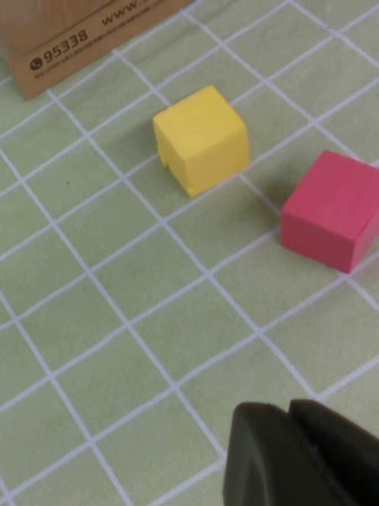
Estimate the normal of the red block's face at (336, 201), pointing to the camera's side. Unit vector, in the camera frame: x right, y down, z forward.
x=-0.11, y=-0.45, z=-0.89
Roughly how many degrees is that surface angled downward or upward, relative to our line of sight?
upward by 30 degrees
